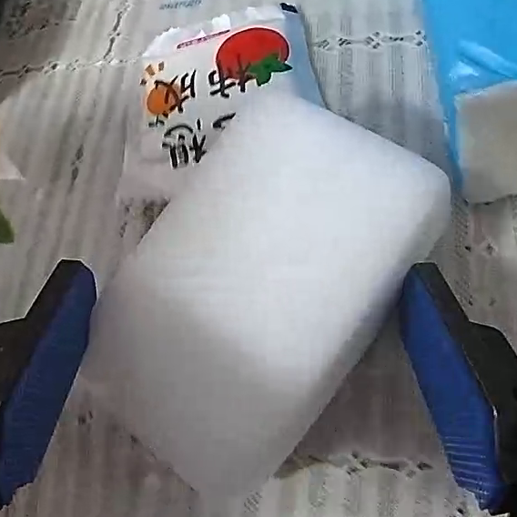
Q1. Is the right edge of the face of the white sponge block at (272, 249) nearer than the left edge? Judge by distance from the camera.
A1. yes

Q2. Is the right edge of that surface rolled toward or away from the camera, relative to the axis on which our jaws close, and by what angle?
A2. 17 degrees toward

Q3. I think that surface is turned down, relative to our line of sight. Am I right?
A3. no

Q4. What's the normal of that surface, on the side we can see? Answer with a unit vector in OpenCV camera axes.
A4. [-0.27, -0.30, -0.91]

